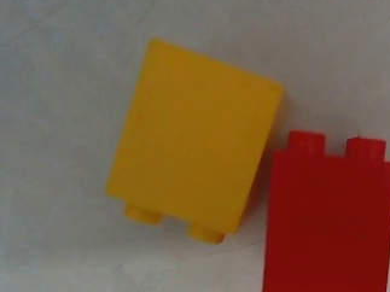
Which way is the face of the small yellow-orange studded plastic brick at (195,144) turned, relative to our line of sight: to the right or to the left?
Left

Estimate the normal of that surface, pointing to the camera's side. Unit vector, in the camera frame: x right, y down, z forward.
(-0.23, 0.02, -0.97)

